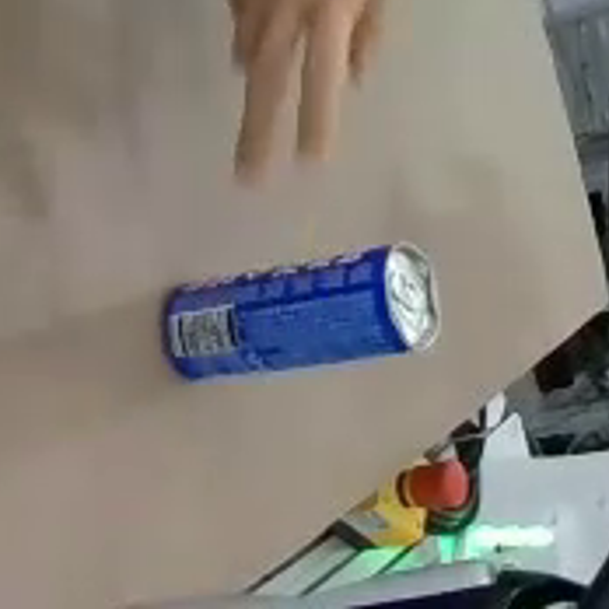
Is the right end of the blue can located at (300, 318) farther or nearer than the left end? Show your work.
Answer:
Ends: right (435, 295); left (165, 337)
Axis, left to right (right, down, forward): x=0.89, y=-0.15, z=-0.43
Result: nearer
